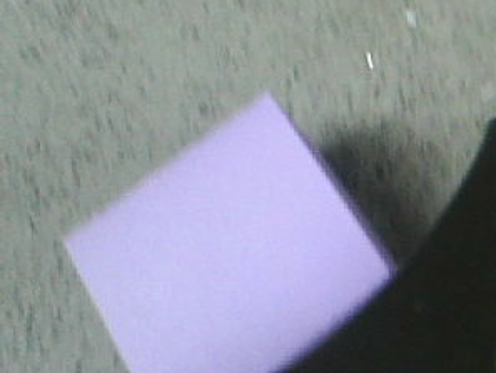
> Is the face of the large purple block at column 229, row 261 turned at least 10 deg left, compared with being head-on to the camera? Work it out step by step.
Normal (right, down, forward): (-0.30, -0.20, -0.93)
Result: yes
